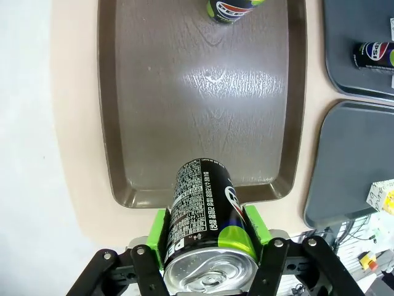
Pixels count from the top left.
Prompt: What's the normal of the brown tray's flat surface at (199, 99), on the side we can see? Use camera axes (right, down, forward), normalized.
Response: x=0.09, y=0.33, z=-0.94

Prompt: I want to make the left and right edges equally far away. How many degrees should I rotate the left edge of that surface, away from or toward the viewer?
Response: Turn it 6 deg away from the viewer

